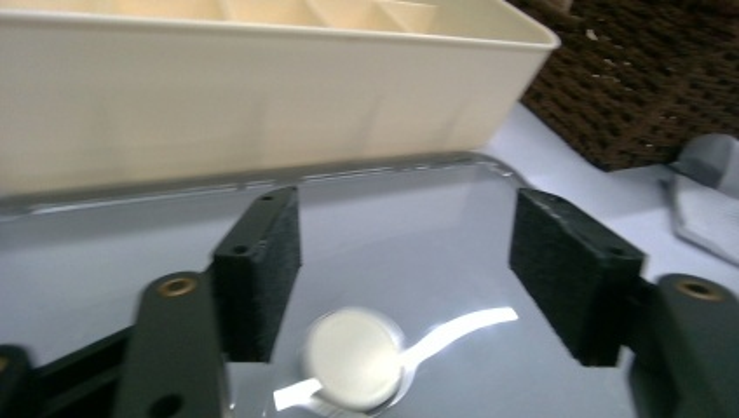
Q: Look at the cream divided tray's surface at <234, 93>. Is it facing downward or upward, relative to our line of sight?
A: Down.
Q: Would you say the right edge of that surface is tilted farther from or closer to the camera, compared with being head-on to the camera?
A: Farther.
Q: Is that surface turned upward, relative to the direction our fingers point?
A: No.
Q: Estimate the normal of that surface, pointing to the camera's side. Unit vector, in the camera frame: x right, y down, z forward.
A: x=0.38, y=0.76, z=-0.53
